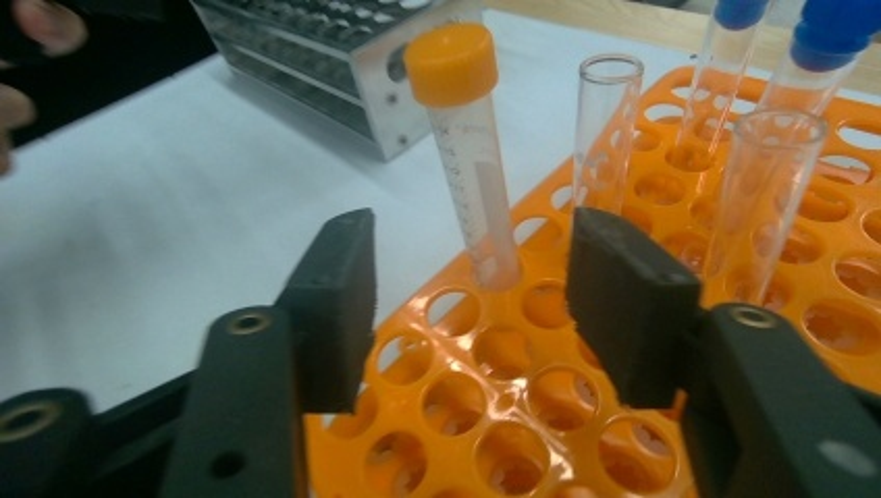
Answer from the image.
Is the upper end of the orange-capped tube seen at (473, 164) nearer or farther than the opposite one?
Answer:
Nearer.
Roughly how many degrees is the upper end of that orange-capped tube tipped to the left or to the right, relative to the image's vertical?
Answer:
Left by 13°.
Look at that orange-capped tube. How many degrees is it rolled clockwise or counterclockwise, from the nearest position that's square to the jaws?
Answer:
CCW by 16°.
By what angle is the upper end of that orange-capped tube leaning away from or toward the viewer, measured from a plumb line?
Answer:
Away by 1°.
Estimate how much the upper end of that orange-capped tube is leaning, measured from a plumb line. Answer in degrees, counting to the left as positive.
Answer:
3
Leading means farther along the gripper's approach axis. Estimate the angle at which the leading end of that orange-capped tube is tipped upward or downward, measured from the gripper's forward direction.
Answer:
Down by 59°.
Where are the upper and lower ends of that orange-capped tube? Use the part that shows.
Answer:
(441, 27) and (501, 290)
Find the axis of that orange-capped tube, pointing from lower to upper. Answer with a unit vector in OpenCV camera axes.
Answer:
x=-0.23, y=-0.64, z=-0.74
